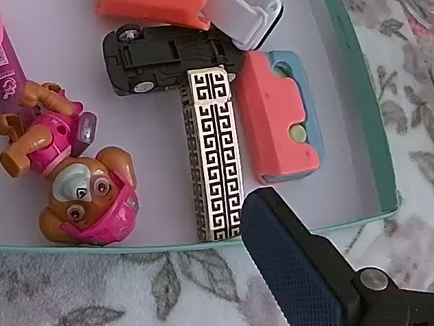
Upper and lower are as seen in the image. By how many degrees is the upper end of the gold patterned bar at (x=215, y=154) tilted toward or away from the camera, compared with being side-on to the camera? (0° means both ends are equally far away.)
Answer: Toward by 4 deg.
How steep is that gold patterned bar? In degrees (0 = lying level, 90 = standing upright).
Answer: 18 deg.
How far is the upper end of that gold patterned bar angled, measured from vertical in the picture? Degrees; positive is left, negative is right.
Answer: 7
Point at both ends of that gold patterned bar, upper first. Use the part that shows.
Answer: (x=203, y=68) and (x=223, y=241)
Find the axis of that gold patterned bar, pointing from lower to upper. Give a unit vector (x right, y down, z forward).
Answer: [-0.13, -0.99, -0.08]
